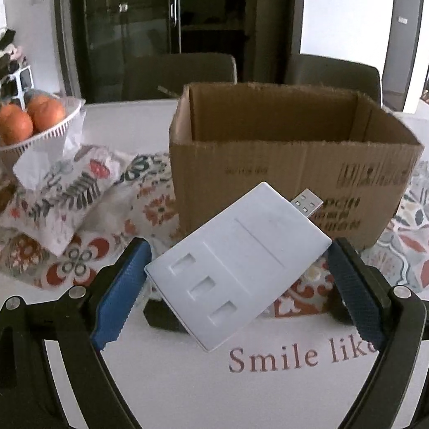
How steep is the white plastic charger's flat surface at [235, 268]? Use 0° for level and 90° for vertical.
17°
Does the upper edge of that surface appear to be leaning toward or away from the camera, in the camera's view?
away
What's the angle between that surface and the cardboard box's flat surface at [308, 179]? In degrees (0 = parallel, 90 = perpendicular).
74°
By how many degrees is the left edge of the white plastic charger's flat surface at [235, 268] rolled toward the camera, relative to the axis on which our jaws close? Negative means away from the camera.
0
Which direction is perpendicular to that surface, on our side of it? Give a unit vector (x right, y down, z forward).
(-0.07, -0.46, -0.89)
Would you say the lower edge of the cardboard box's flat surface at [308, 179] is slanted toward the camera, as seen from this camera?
no
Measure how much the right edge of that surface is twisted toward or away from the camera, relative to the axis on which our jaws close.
away by 3°
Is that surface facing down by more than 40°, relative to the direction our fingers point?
no
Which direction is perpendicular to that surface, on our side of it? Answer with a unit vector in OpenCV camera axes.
(-0.01, 0.72, -0.69)
